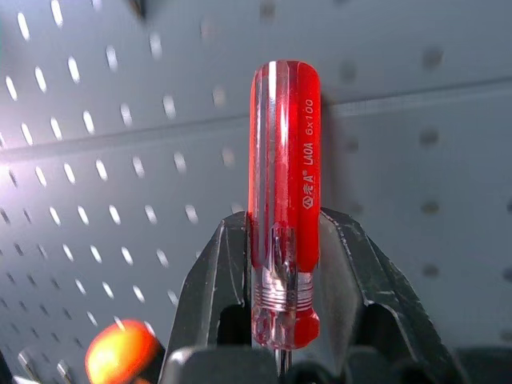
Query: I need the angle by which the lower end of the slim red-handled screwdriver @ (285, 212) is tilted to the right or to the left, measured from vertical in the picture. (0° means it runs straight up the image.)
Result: 0°
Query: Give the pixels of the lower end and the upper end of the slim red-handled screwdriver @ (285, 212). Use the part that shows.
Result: (285, 372) and (285, 60)
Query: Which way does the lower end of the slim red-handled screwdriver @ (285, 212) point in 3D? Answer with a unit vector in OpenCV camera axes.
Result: (0.00, 1.00, -0.01)
